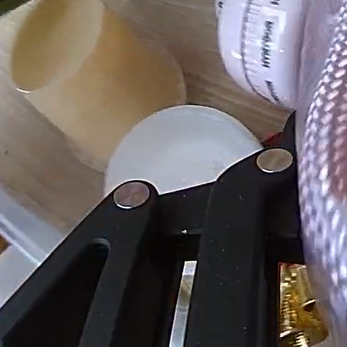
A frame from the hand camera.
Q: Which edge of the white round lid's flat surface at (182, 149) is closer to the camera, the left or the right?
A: the right edge
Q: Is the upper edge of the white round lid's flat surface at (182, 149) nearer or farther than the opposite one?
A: farther
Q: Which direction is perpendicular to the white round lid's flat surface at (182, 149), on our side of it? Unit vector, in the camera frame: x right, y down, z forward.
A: (-0.43, -0.24, -0.87)
